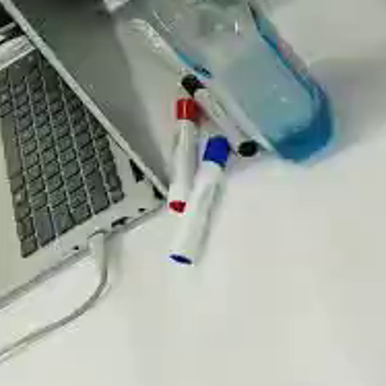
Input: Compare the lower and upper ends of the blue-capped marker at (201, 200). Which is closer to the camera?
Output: the lower end
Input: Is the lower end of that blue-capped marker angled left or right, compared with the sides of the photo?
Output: left
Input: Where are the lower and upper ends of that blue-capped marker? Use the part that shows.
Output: (181, 264) and (222, 136)
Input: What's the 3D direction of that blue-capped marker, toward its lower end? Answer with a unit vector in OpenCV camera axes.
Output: [-0.29, 0.86, -0.42]
